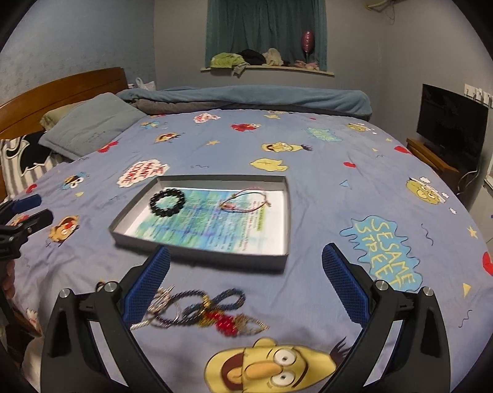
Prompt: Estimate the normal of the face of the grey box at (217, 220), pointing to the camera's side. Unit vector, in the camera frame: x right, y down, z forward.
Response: x=-0.06, y=-0.81, z=-0.59

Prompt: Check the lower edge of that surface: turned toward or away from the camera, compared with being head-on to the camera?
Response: toward

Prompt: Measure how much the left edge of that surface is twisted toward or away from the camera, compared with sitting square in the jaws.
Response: 4 degrees away

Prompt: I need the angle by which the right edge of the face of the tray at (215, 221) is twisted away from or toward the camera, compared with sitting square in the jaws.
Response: 4 degrees toward

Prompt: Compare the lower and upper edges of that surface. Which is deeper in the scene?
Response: upper

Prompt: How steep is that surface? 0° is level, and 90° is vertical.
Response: 1 degree

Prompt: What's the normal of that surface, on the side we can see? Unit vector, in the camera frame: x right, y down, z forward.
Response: x=-0.06, y=-0.81, z=-0.59

